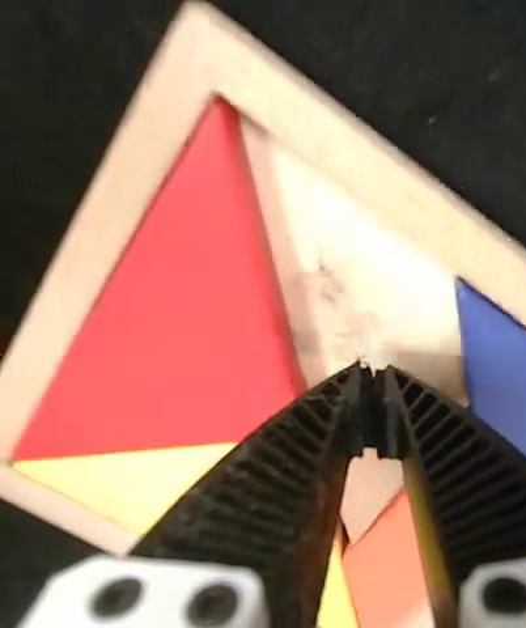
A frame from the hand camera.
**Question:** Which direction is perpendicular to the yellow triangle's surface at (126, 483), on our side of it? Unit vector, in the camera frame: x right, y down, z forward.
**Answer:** (-0.24, 0.46, -0.86)

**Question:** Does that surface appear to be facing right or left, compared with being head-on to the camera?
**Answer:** Left

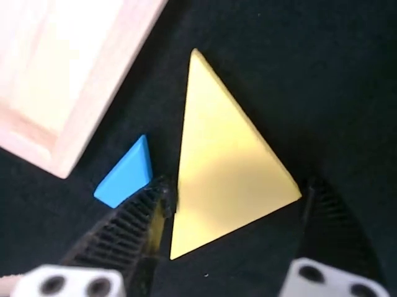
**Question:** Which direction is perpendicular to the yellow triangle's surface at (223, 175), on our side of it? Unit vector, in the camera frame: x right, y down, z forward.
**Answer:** (-0.12, 0.47, -0.87)

